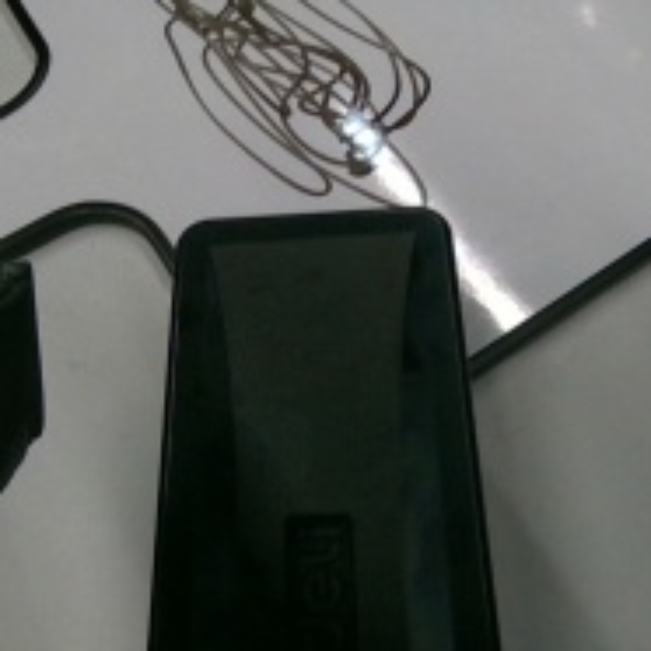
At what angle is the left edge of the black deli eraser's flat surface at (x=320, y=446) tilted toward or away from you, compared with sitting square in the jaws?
5° away
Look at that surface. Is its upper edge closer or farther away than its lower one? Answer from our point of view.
farther away
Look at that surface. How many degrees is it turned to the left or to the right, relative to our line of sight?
4° left
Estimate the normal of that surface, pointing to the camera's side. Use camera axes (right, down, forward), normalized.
x=-0.07, y=-0.40, z=-0.92
